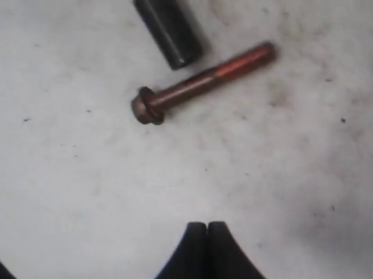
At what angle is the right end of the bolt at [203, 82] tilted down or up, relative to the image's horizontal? Up by 25 degrees
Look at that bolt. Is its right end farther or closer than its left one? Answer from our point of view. Closer
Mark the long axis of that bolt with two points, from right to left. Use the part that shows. [275, 49] and [134, 114]
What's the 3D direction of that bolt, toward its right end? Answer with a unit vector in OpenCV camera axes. x=0.86, y=-0.35, z=-0.38
